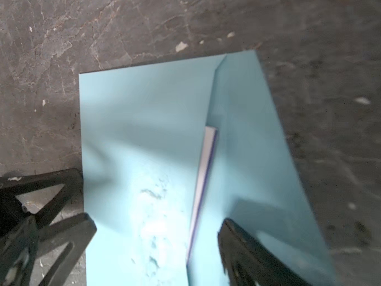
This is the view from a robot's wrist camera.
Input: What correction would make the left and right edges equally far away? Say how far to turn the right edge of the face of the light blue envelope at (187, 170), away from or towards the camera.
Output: Turn it 15° away from the camera
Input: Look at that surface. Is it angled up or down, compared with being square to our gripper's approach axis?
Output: Up
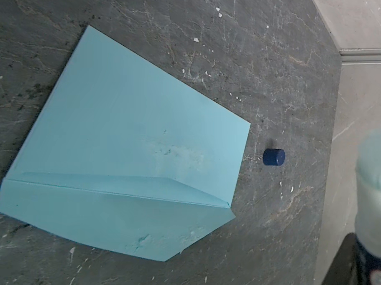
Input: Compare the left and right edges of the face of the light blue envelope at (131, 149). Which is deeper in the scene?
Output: Right
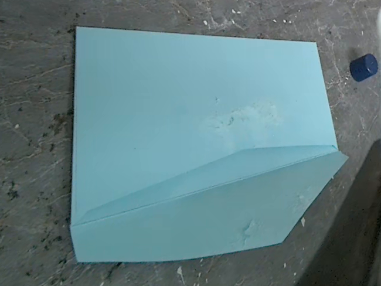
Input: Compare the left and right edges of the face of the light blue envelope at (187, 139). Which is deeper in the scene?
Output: Right
